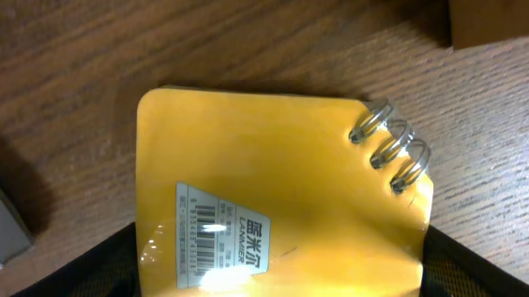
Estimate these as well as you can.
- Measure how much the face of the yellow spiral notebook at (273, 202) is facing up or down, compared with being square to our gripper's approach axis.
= up by 24 degrees
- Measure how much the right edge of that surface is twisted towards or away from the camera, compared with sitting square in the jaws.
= 0 degrees
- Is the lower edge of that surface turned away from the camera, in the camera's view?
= yes
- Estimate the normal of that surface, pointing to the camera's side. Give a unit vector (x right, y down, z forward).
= (-0.04, 0.10, -0.99)
